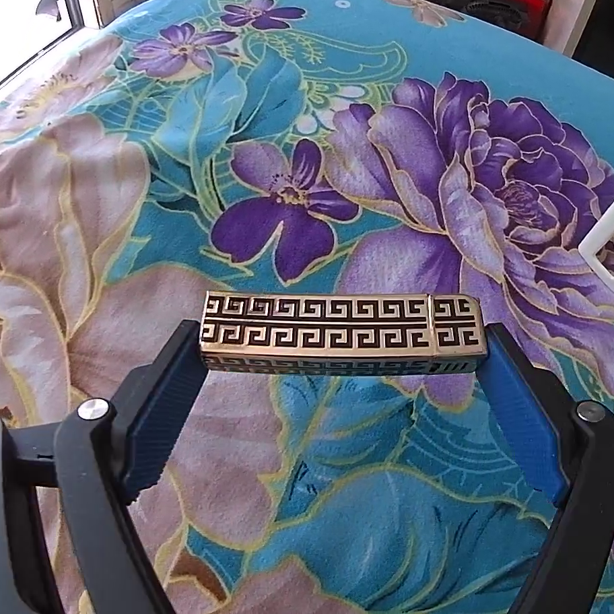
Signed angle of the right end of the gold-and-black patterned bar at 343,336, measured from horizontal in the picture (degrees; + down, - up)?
0
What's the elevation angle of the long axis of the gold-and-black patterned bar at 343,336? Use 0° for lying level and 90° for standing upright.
6 deg
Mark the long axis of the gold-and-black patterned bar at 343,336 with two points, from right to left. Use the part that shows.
485,330 and 200,332
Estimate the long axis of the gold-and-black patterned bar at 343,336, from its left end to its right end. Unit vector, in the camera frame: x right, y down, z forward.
(1.00, 0.00, -0.07)
